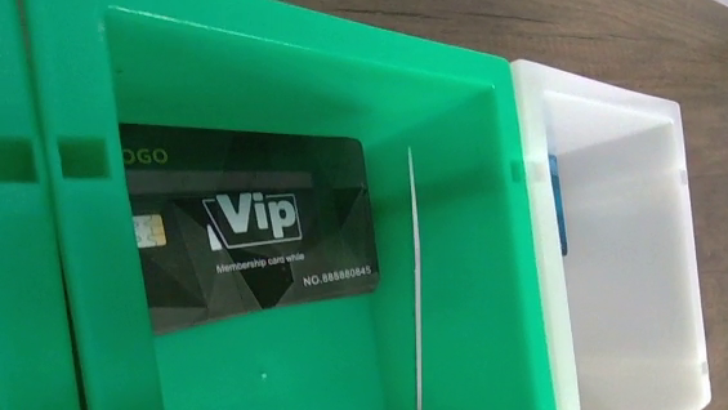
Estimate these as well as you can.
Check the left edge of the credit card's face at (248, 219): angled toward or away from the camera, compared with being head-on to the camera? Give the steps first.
Normal (right, down, forward): x=0.57, y=-0.16, z=-0.81
Result: toward the camera

